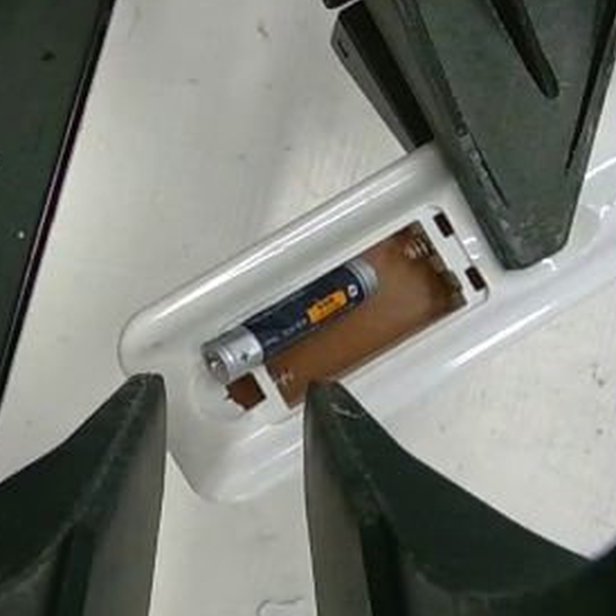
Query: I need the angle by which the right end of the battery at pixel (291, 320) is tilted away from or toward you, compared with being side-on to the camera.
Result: Away from me by 15 degrees.
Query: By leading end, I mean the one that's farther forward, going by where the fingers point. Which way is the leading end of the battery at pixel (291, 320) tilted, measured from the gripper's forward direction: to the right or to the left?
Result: To the right.
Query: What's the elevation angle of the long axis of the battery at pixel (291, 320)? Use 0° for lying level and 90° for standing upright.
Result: 4 degrees.
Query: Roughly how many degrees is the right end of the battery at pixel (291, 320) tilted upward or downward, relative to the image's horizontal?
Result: Upward by 32 degrees.
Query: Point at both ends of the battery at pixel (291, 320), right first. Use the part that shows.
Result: (374, 269) and (209, 370)
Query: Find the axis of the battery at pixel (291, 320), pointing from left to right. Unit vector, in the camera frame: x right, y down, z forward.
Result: [0.82, -0.51, 0.28]
